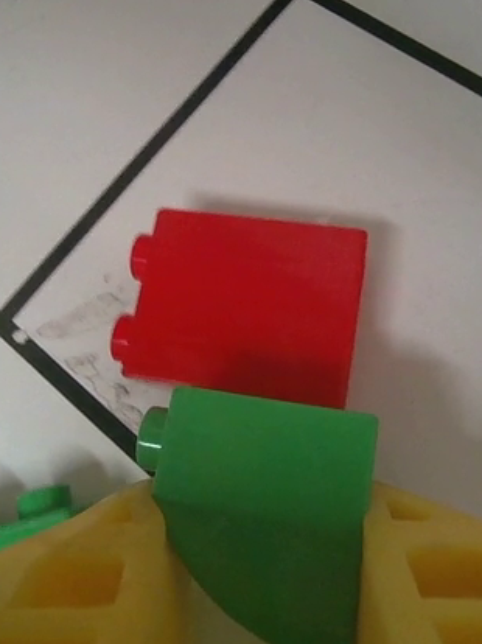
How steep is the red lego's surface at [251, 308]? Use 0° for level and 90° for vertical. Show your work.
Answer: Normal (right, down, forward): x=-0.17, y=-0.23, z=-0.96
Up: x=-0.16, y=-0.22, z=-0.96
Result: 1°
